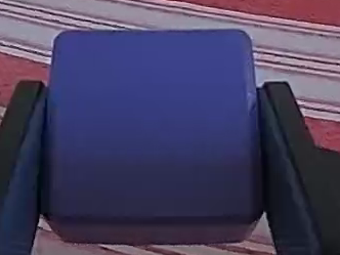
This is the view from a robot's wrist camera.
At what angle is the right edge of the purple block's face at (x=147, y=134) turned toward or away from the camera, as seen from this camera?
toward the camera by 4 degrees
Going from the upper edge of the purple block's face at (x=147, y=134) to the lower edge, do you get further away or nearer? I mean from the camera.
nearer
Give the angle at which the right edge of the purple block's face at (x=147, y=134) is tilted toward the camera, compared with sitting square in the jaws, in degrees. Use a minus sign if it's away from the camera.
4
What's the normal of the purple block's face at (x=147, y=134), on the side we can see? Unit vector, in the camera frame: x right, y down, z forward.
[-0.03, -0.39, -0.92]
